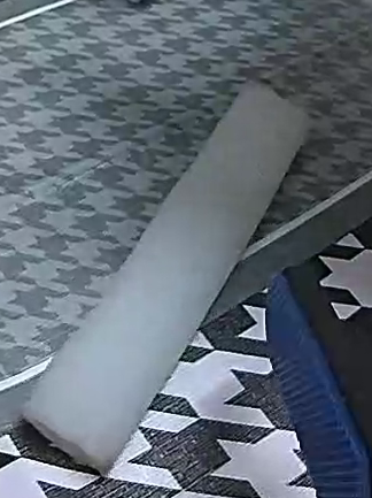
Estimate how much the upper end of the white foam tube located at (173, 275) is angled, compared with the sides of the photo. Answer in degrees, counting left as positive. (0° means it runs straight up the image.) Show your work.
Ends: upper (282, 97); lower (58, 447)
Result: -33
